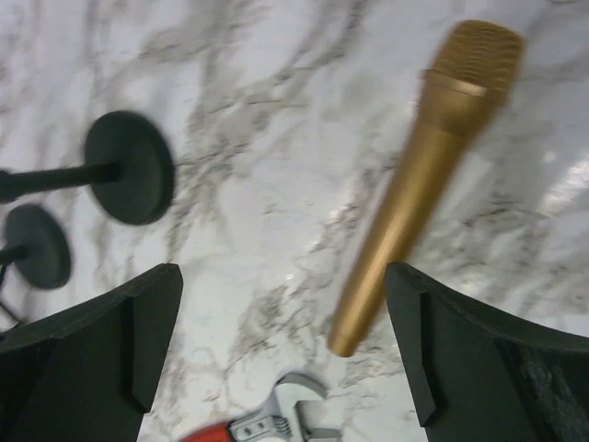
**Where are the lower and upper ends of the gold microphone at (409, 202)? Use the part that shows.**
(333, 352) and (497, 25)

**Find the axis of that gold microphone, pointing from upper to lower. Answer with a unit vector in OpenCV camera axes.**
x=-0.29, y=0.84, z=0.47

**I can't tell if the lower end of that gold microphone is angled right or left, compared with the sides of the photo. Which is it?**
Left.

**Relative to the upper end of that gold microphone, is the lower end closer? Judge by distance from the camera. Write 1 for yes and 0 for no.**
0

